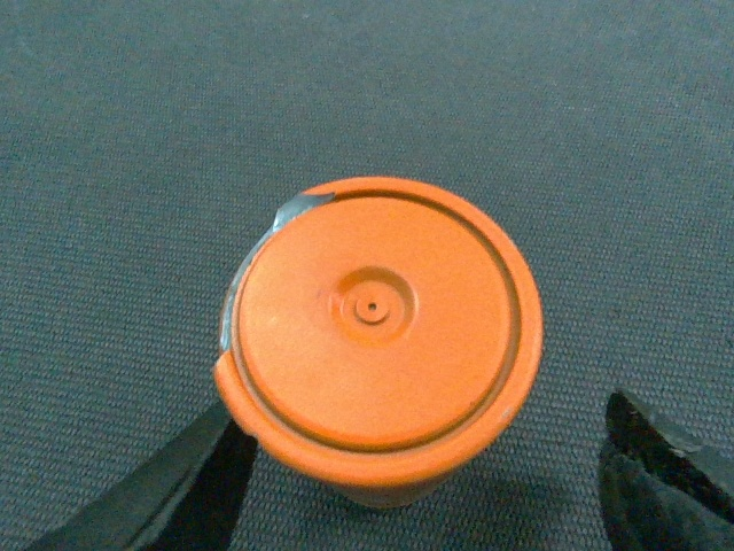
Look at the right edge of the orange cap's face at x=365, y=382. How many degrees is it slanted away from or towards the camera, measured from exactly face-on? 4° towards.
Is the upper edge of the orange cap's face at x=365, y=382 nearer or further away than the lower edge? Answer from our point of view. Further away.
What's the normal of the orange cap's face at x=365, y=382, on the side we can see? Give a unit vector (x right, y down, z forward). x=-0.06, y=-0.42, z=-0.90
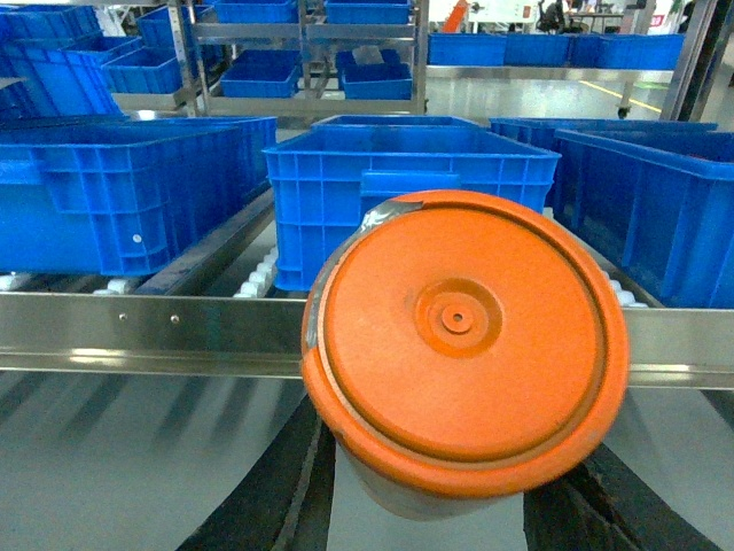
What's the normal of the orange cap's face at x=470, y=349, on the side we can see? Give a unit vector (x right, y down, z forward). x=-0.04, y=-0.26, z=-0.96
